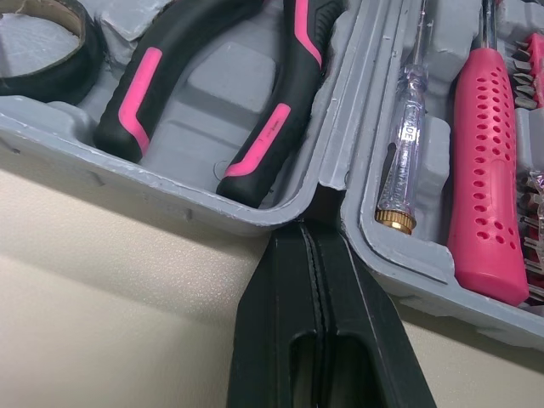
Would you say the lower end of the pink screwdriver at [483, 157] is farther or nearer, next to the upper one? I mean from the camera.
Nearer.
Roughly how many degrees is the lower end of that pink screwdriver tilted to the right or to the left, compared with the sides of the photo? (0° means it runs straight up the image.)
0°.
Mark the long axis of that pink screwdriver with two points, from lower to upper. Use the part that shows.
[483, 301] and [482, 0]
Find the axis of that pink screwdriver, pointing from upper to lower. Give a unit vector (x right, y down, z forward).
x=-0.30, y=0.83, z=-0.47
